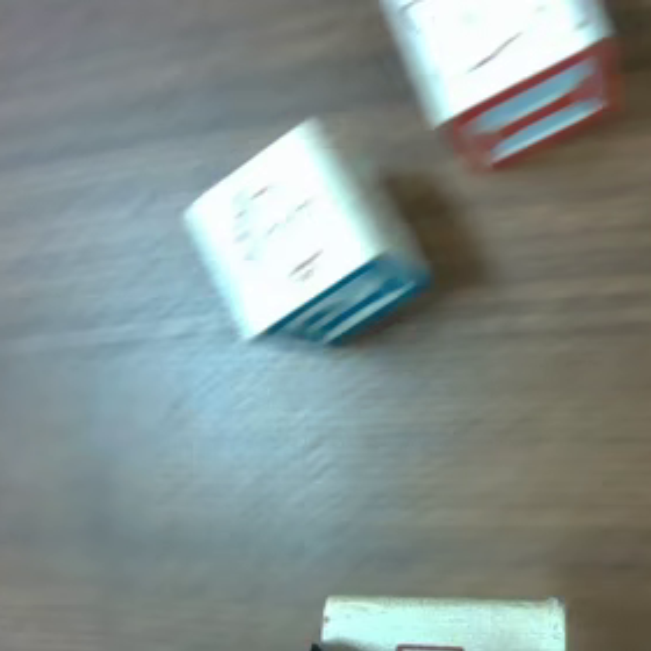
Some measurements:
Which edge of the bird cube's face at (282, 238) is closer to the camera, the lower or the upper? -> lower
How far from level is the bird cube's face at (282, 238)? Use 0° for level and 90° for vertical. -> 1°
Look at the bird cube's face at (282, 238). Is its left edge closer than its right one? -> no
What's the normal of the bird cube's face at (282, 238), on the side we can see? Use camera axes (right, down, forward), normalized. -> [-0.43, -0.11, -0.89]
